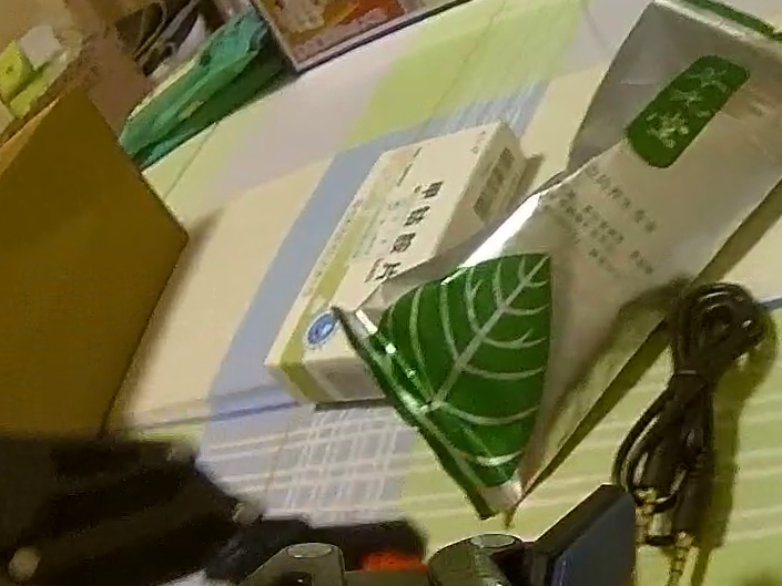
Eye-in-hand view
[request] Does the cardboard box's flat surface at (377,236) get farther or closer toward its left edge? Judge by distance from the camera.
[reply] Farther
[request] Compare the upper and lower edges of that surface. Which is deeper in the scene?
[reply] Upper
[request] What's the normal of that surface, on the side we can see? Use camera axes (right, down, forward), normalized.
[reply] [-0.57, -0.64, -0.51]
